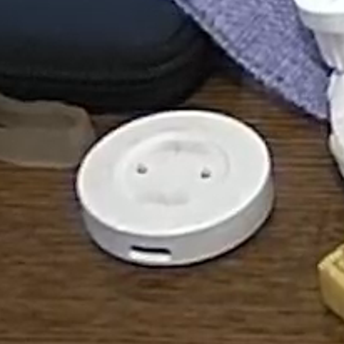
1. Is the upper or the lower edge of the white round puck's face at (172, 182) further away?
Upper.
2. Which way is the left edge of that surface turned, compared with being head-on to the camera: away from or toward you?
Away.
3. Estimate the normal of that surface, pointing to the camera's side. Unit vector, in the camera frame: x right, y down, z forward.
x=-0.14, y=-0.75, z=-0.65
